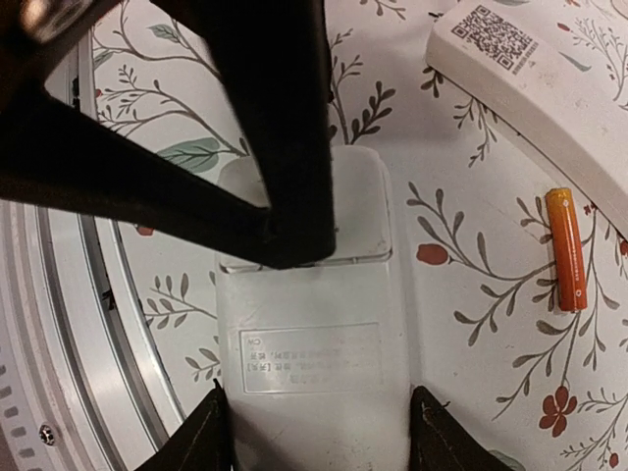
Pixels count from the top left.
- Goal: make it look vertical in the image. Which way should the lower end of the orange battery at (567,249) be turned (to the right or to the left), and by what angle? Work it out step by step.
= Ends: lower (572,311); upper (557,188)
Result: Turn it 7 degrees to the left.
